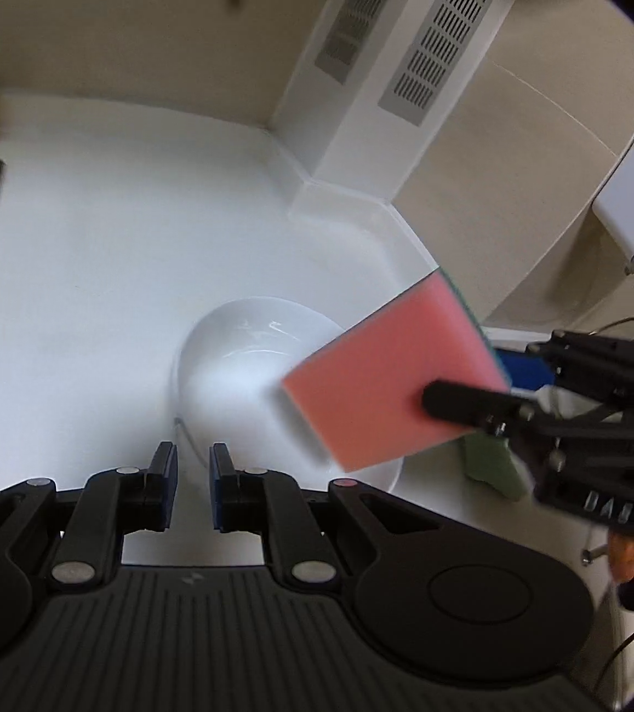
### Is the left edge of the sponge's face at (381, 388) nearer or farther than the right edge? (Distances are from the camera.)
Farther

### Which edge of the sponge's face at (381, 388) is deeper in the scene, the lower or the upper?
Lower

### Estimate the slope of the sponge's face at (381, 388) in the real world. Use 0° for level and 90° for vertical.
86 degrees

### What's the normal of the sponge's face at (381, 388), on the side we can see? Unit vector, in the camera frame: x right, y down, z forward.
(-0.52, 0.30, -0.80)

